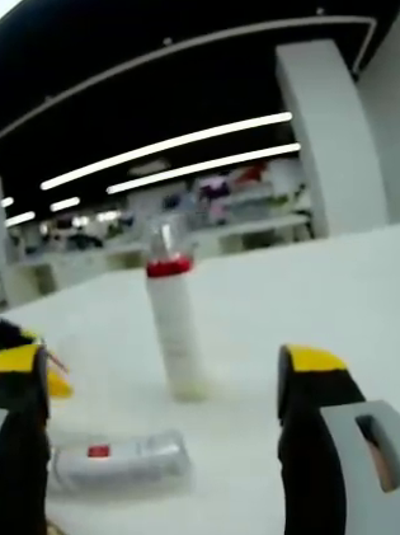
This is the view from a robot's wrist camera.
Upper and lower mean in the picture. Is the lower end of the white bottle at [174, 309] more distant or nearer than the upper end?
More distant

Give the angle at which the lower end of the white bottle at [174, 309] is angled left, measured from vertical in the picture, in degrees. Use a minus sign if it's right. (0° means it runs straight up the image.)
-8

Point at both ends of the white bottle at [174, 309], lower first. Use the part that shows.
[187, 401] and [162, 216]

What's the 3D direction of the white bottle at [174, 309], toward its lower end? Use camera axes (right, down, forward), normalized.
x=0.13, y=0.99, z=0.11

